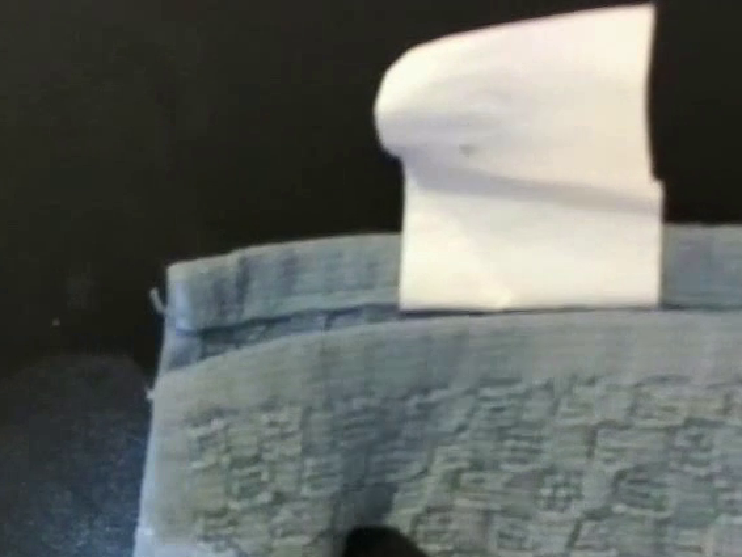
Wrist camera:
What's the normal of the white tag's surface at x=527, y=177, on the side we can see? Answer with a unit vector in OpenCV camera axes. x=0.09, y=-0.32, z=-0.94
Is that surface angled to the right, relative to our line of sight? yes
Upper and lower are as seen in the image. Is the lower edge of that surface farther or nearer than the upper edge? nearer
